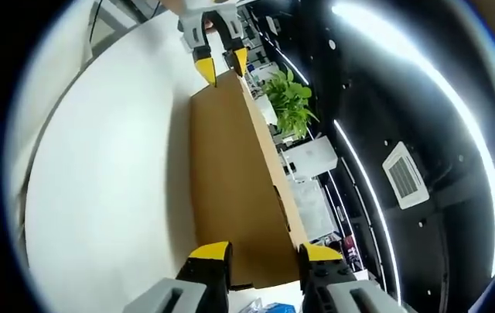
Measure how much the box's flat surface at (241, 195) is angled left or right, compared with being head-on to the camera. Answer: Left by 30 degrees
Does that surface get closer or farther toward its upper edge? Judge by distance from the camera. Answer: Farther
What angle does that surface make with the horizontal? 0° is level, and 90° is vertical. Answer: 87 degrees
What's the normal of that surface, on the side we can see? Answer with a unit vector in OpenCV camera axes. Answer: (-0.46, -0.41, -0.79)
